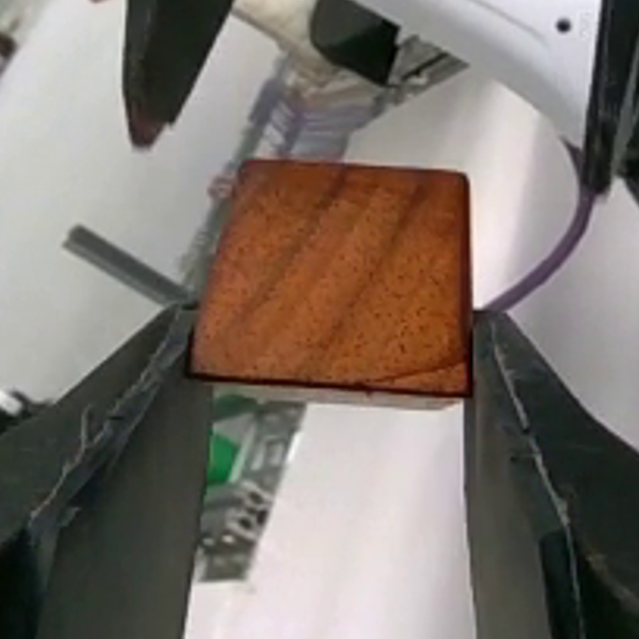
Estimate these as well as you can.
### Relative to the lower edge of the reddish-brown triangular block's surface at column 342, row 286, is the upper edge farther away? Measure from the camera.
Yes

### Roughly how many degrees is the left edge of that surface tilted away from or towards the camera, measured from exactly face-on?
Away from the camera by 2°

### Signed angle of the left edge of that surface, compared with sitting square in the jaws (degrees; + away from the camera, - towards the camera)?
-1

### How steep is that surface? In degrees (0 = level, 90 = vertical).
49°

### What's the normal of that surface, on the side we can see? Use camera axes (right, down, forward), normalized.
x=-0.03, y=-0.75, z=-0.66

